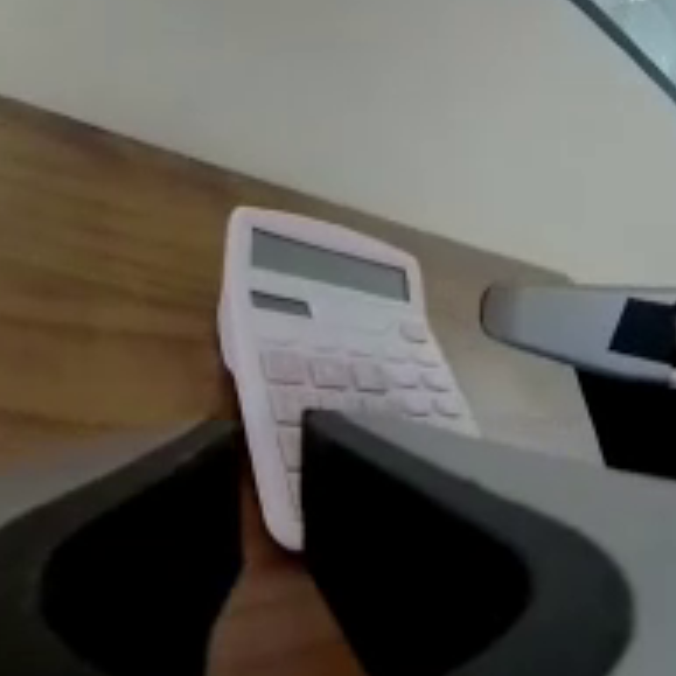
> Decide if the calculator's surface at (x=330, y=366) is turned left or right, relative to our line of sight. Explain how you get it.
Normal (right, down, forward): (0.53, -0.55, -0.65)
Result: Right
